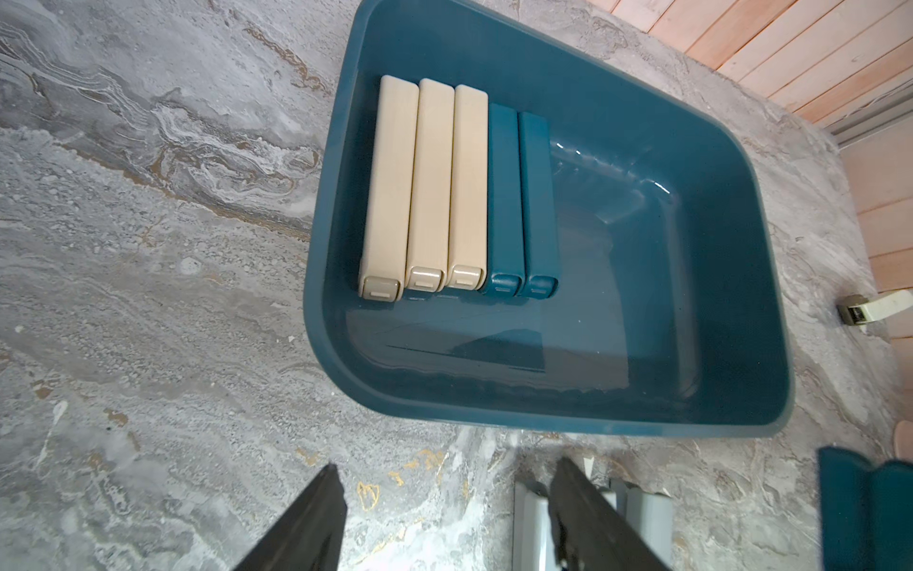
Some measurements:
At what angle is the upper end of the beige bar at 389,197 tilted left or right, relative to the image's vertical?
6 deg right
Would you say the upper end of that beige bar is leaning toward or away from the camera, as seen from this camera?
away
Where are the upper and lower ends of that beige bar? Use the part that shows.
400,78 and 379,300
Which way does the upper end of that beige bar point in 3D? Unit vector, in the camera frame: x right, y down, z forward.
[0.05, -0.97, 0.22]
